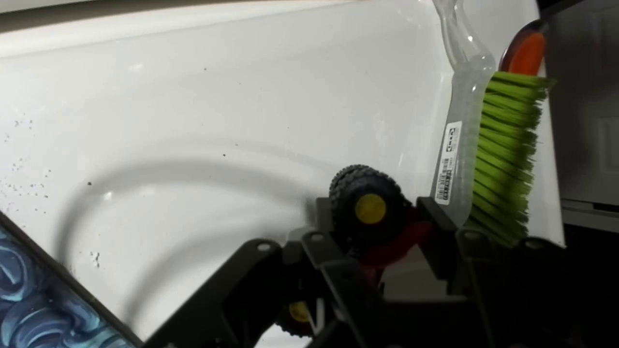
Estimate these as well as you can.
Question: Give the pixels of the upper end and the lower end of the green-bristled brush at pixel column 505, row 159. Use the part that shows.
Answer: column 513, row 71 and column 498, row 244

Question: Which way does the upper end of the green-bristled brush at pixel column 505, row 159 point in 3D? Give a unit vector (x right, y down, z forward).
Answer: x=0.09, y=-1.00, z=0.01

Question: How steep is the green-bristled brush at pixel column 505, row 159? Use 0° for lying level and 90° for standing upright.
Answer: 1°

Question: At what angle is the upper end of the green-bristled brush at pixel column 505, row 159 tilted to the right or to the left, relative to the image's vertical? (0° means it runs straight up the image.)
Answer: to the right by 5°

